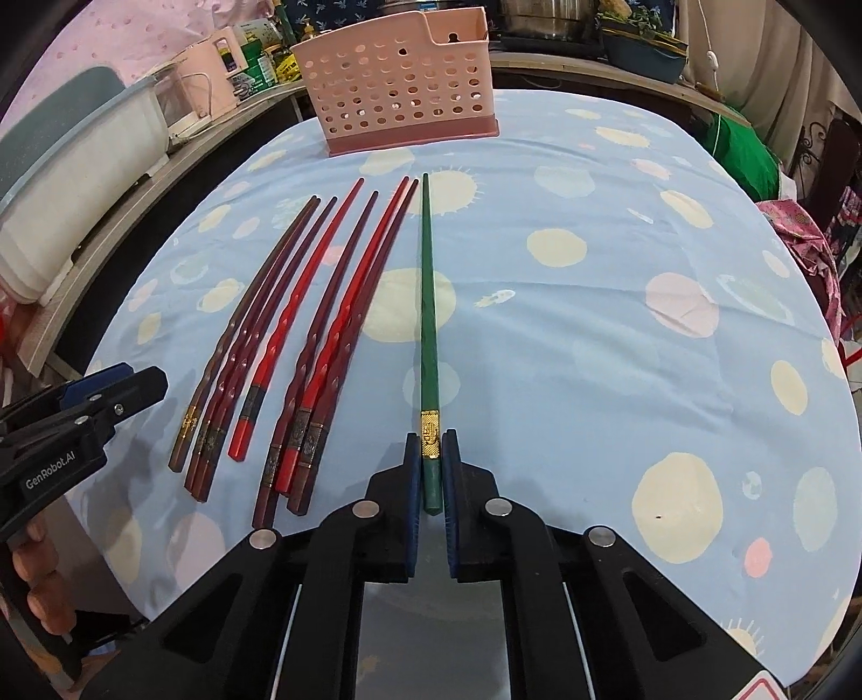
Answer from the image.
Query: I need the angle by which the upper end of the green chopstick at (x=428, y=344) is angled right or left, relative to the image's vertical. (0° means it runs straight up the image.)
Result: Left by 1°.
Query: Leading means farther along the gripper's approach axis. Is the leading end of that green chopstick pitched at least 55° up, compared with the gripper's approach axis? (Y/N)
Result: N
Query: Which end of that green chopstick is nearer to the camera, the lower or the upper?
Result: Lower.
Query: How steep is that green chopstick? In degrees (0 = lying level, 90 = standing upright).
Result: 2°.
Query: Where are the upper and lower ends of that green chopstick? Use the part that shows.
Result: (x=425, y=173) and (x=432, y=515)
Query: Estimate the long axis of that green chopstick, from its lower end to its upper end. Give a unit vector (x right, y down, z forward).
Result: [-0.02, -0.82, 0.58]
